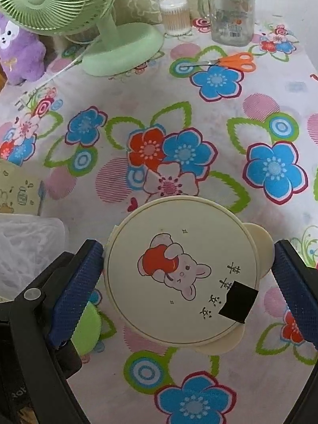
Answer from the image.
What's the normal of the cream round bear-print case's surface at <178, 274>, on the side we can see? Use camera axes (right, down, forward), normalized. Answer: [-0.15, -0.18, -0.97]
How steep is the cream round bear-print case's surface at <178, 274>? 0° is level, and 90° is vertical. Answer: 9 degrees
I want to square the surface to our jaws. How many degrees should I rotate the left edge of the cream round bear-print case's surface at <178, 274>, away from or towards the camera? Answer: turn it 2 degrees towards the camera
